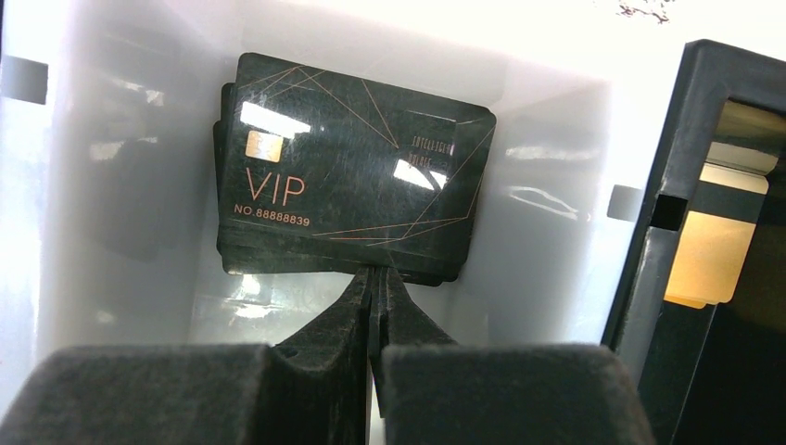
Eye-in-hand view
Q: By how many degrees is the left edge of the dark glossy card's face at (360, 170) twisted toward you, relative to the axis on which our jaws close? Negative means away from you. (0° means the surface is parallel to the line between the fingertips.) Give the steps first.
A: Normal (right, down, forward): x=0.13, y=0.19, z=-0.97
Line between the fingertips: x=1.00, y=-0.01, z=0.00
Result: 7
